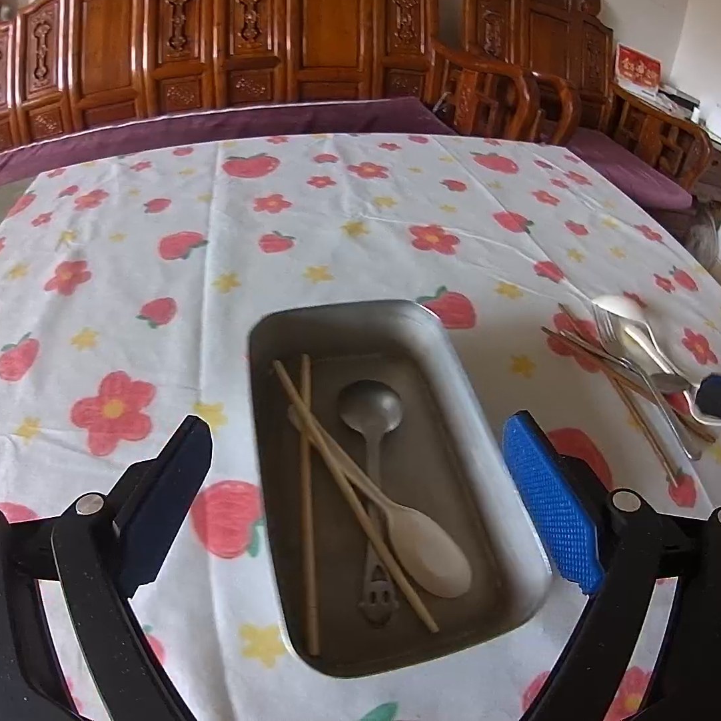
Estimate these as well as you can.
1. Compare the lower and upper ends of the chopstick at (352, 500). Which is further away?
Upper.
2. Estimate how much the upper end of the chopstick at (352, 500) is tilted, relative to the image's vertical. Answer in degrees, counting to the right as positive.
-30
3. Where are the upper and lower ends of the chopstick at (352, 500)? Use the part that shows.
(276, 359) and (436, 632)
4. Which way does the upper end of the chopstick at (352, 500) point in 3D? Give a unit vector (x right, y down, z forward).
[-0.49, -0.76, 0.43]
